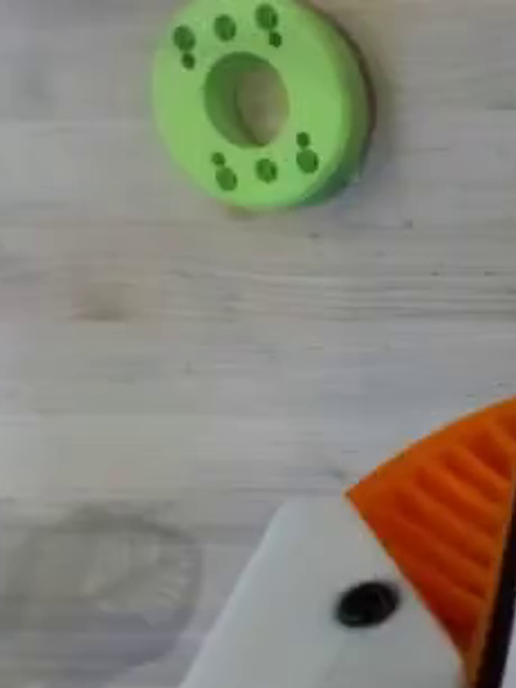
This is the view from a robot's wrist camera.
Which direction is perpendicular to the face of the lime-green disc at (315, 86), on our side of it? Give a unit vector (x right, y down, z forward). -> (-0.56, 0.18, -0.81)
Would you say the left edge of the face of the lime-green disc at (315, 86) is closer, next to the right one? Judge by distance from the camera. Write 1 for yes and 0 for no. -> 0
